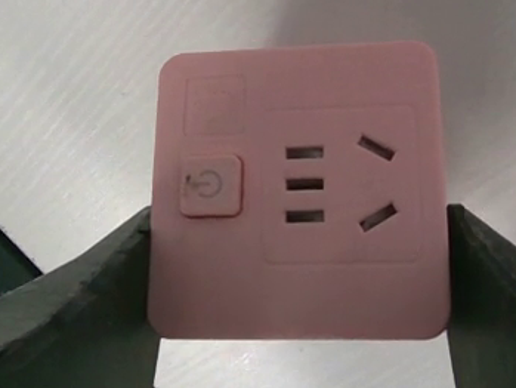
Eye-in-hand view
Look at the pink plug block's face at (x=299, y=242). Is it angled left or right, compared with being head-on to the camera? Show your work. Normal (right, down, forward): [-0.21, -0.17, -0.96]
Result: left
